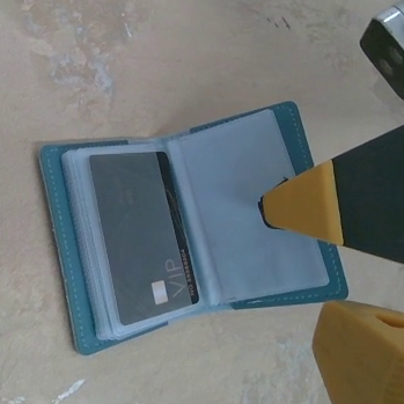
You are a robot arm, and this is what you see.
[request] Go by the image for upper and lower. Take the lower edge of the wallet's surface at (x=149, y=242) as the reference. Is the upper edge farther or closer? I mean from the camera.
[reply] farther
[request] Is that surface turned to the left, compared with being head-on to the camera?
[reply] no
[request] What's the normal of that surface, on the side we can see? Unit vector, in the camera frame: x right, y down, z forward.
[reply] x=0.69, y=-0.19, z=-0.70
